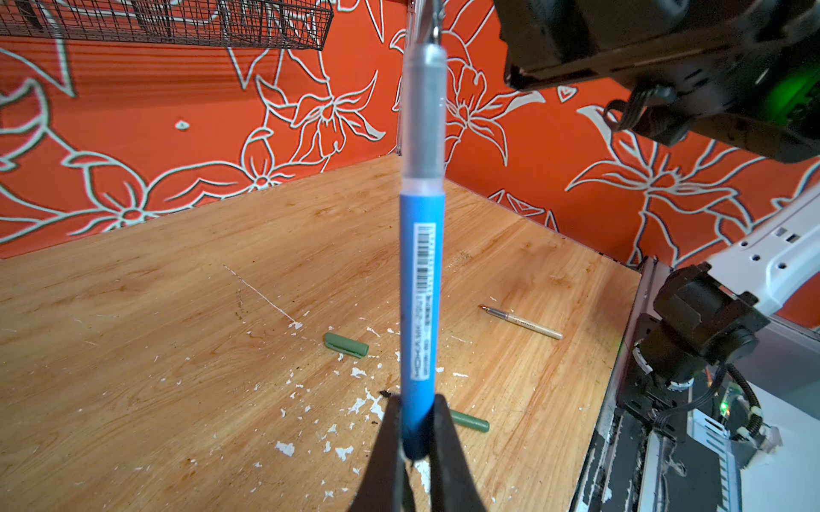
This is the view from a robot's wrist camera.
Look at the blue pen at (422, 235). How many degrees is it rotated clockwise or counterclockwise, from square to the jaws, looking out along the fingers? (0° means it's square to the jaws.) 1 degree clockwise
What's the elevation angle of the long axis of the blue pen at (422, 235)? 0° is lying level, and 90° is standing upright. 67 degrees
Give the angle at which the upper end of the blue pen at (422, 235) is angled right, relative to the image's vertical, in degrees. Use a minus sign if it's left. 1
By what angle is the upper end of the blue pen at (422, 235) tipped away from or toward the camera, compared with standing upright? 22 degrees away
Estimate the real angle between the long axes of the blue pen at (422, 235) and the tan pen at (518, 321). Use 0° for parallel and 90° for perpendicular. 78 degrees
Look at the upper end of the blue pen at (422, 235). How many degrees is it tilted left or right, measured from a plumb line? 9 degrees left
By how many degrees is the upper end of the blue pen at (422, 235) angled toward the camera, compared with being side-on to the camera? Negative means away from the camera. 19
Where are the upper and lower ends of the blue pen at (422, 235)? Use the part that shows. (428, 0) and (417, 459)
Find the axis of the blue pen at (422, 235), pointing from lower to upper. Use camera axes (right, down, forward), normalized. [0.01, -0.96, -0.27]
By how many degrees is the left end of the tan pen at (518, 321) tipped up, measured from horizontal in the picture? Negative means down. 21
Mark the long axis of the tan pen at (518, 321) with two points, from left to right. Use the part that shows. (479, 306) and (562, 337)
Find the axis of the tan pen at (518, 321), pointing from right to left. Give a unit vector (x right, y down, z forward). [-0.92, -0.31, 0.25]
